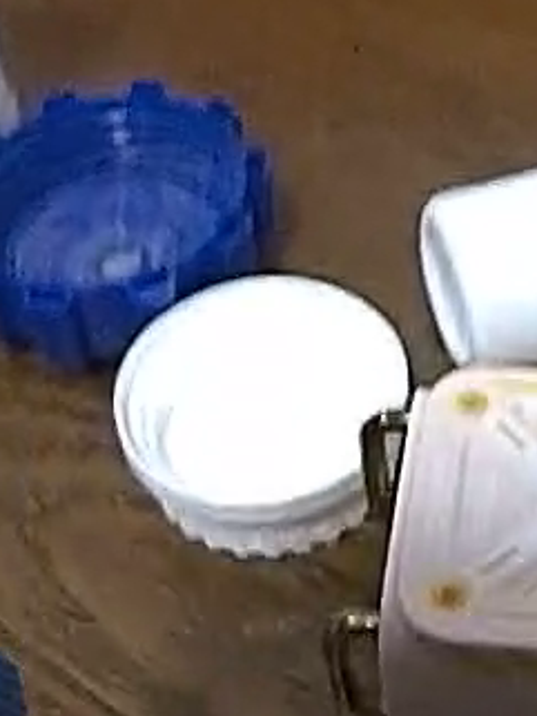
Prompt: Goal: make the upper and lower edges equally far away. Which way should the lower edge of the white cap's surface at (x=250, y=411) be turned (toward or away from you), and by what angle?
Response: turn it away from me by 35°

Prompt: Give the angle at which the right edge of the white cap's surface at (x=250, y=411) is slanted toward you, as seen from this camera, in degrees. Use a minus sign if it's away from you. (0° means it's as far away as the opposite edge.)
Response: 14

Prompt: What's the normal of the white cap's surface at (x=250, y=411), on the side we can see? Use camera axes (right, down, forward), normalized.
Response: [-0.18, -0.59, -0.79]

